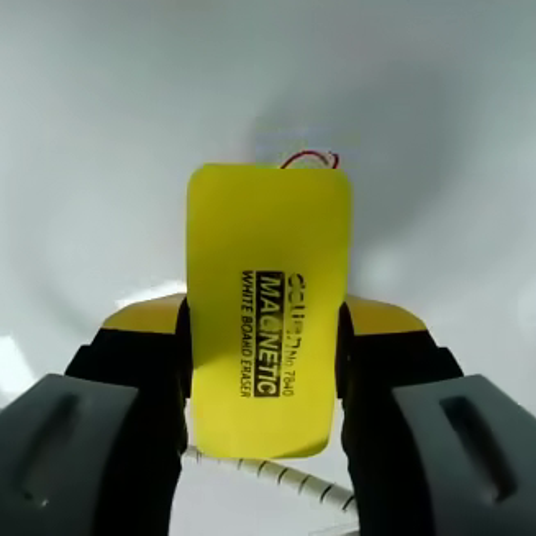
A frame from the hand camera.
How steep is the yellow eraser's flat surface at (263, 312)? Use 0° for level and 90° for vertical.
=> 4 degrees
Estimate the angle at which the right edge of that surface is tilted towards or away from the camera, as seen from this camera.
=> 0 degrees
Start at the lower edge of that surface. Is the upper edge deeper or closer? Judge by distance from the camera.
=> closer
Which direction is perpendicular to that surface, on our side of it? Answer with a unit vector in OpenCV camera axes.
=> x=0.02, y=0.19, z=-0.98
